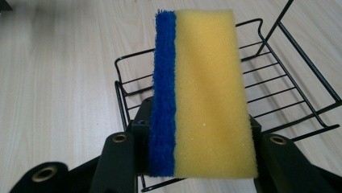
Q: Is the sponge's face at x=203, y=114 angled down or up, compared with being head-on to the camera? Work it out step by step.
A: Normal (right, down, forward): x=-0.02, y=-0.30, z=-0.95
Result: Up
